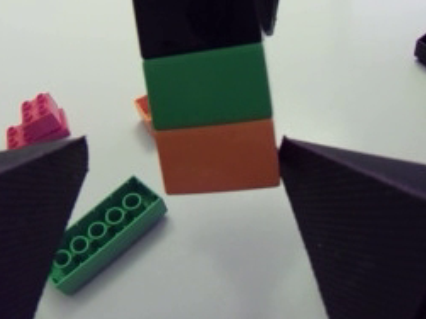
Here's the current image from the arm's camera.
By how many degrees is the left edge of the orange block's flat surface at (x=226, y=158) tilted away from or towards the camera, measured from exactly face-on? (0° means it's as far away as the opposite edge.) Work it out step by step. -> Normal (right, down, forward): [-0.06, 0.41, -0.91]
Result: Away by 2°
